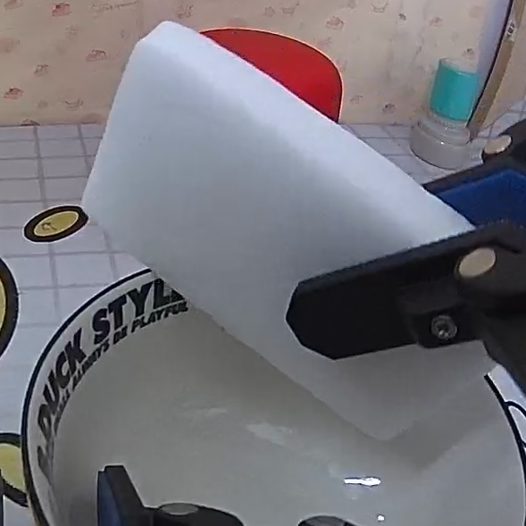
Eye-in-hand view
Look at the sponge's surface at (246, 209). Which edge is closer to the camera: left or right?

the right edge

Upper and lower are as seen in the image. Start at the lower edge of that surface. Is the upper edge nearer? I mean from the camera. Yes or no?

yes

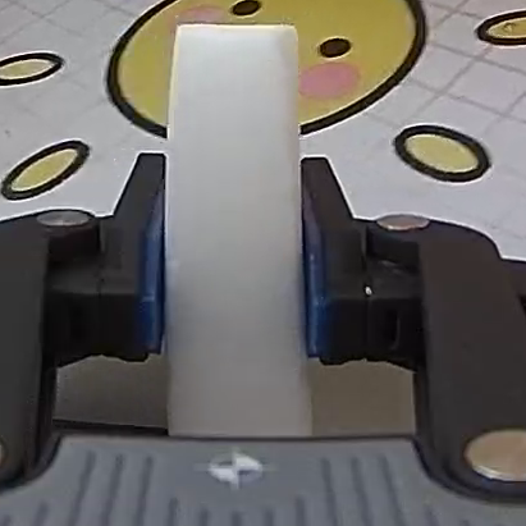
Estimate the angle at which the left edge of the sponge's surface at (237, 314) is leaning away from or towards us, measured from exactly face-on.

3° away from us

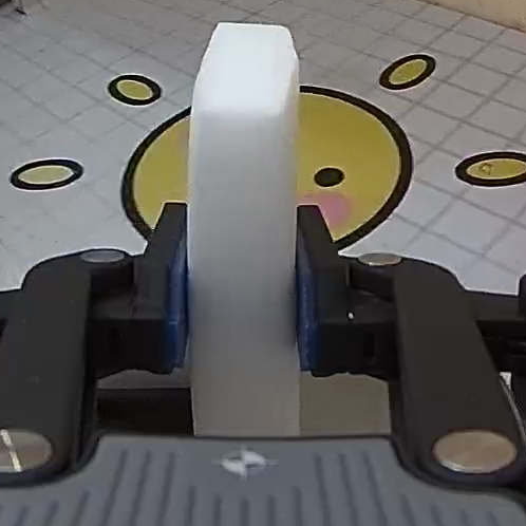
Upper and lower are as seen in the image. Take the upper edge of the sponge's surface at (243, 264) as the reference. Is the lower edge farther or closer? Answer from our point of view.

farther

